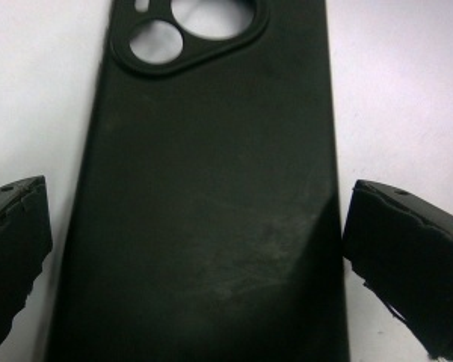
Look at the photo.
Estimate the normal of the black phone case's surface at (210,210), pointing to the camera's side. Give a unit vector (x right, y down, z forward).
(0.19, -0.25, -0.95)
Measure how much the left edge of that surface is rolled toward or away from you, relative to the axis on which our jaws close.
1 degree toward me
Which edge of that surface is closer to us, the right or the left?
the left edge
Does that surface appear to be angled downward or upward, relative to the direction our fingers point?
upward
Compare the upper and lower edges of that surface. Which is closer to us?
the lower edge
